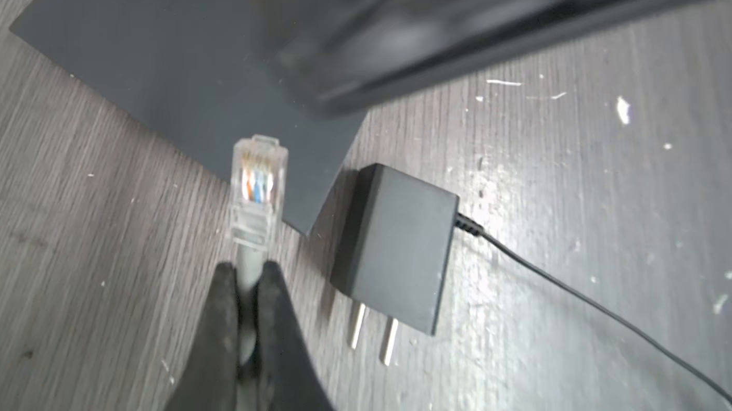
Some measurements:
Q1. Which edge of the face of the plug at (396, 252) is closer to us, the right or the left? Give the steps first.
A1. Normal (right, down, forward): x=0.31, y=-0.02, z=-0.95
Result: left

